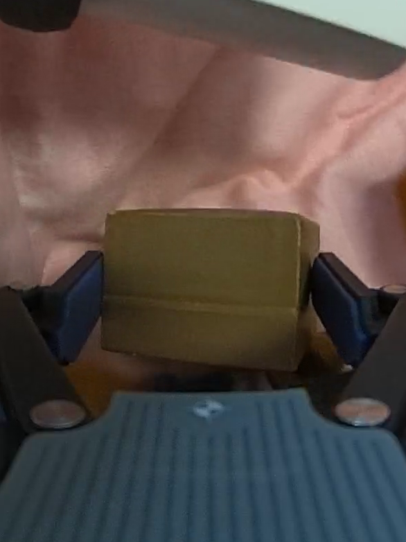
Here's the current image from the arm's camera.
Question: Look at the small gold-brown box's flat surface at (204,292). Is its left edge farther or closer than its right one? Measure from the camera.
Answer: farther

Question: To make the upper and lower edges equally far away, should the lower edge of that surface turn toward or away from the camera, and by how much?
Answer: turn it toward the camera by 6 degrees

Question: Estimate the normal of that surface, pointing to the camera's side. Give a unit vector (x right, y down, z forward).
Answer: x=-0.26, y=0.07, z=-0.96

